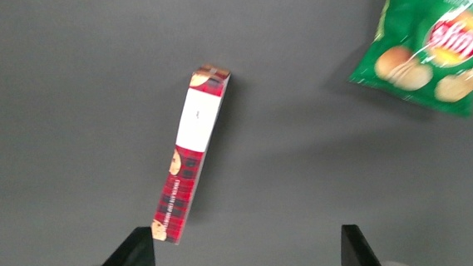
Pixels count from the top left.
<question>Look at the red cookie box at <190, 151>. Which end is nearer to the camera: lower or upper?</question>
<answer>the upper end</answer>
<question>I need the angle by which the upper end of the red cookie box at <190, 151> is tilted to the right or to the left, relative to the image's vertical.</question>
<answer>16 degrees to the right</answer>
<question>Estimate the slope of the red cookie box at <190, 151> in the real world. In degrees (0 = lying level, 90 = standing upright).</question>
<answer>7 degrees</answer>
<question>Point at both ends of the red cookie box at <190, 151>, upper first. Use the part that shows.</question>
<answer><214, 67> and <164, 241></answer>
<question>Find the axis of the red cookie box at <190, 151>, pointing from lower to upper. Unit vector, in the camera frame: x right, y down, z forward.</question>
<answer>(0.29, -0.94, -0.19)</answer>
